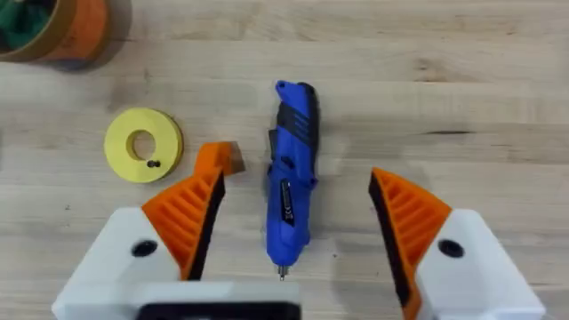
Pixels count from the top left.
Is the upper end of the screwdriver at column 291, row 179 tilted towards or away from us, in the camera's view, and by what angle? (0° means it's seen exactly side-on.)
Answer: Towards by 3 degrees.
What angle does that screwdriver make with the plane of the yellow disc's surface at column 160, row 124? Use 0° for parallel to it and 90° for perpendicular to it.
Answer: 4 degrees.
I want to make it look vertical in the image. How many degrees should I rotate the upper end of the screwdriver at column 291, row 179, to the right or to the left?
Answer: Turn it left by 6 degrees.
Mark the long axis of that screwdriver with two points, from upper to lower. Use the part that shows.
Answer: column 301, row 82 and column 281, row 280
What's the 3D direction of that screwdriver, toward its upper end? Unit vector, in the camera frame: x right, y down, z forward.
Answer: (0.10, -0.99, 0.01)
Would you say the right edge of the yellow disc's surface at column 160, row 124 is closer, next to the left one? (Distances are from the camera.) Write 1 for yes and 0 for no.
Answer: 1
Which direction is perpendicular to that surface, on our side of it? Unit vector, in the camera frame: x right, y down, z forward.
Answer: (-0.07, 0.05, -1.00)
